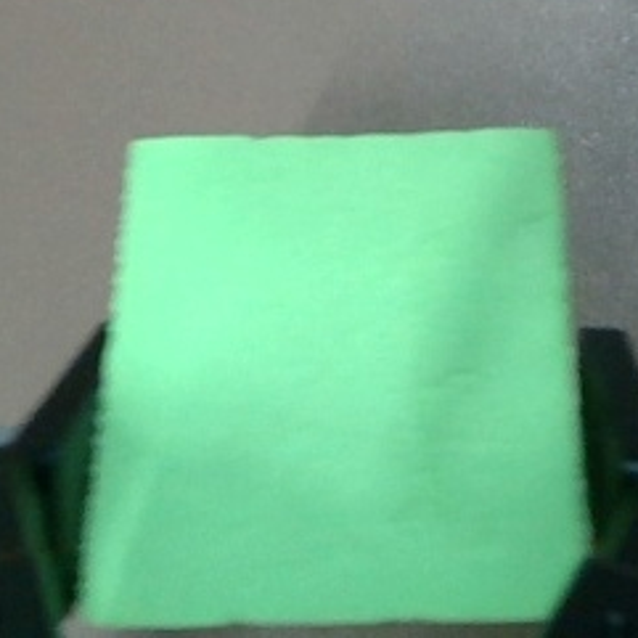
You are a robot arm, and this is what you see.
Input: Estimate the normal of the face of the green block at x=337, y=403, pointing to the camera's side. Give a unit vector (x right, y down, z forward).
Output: (-0.14, -0.19, -0.97)
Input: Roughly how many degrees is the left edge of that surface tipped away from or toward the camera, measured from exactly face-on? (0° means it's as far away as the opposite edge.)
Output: Away from the camera by 7°
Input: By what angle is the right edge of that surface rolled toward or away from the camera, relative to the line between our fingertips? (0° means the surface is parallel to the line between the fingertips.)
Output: Toward the camera by 2°
